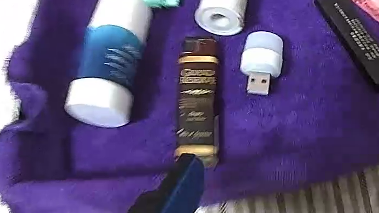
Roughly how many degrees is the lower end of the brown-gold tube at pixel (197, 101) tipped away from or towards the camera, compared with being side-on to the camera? Towards by 25 degrees.
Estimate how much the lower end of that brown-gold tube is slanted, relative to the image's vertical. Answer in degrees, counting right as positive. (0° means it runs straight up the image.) -1
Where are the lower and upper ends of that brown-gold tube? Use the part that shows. (197, 166) and (200, 37)
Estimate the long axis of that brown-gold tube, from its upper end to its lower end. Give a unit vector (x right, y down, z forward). x=-0.04, y=0.92, z=-0.39
